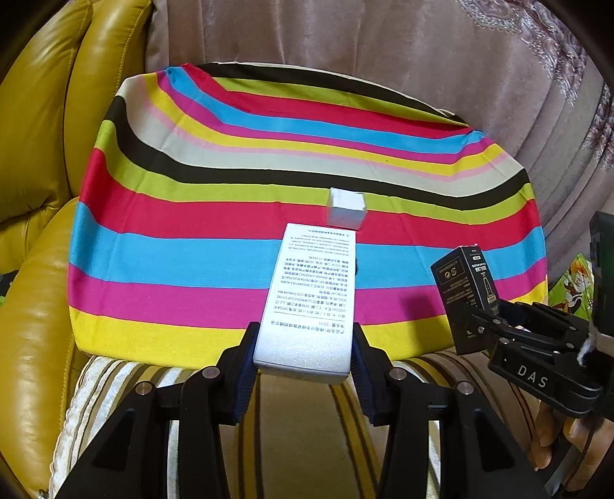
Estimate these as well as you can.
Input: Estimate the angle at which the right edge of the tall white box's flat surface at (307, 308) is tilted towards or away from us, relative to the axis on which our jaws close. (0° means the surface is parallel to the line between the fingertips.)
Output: 1 deg away
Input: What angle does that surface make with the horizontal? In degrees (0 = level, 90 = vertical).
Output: 8 deg
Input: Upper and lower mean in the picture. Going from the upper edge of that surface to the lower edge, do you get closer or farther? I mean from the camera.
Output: Closer
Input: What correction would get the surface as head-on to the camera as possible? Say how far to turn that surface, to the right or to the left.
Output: Turn it 4 deg left
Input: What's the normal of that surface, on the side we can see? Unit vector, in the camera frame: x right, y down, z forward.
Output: (0.05, -0.60, -0.80)
